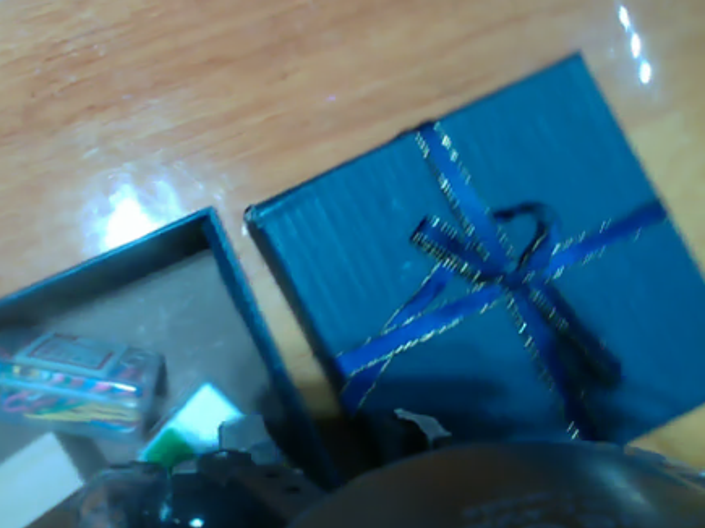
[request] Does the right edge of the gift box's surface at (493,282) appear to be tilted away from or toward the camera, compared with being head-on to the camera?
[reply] away from the camera
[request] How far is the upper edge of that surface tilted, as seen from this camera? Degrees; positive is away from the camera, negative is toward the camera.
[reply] 3
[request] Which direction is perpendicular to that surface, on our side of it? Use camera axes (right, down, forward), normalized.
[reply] [0.21, -0.07, -0.98]
